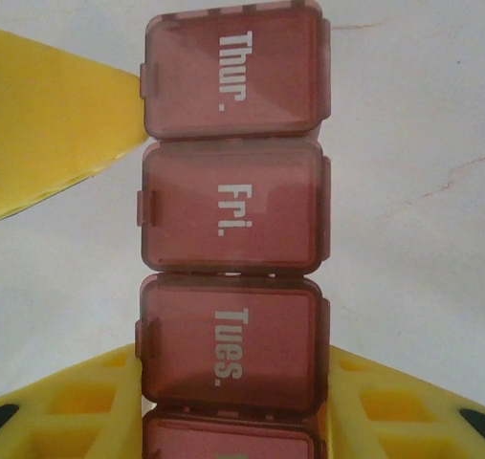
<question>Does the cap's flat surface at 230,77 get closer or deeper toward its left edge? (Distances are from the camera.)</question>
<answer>deeper</answer>
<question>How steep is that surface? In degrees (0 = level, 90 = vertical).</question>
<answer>19°</answer>
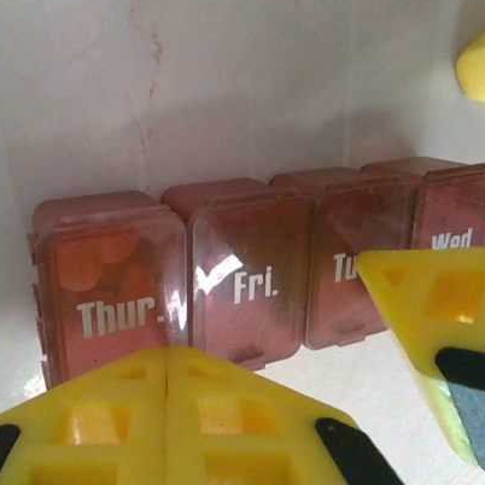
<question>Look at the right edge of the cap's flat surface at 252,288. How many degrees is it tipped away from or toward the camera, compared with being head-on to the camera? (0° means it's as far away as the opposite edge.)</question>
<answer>away from the camera by 32°</answer>
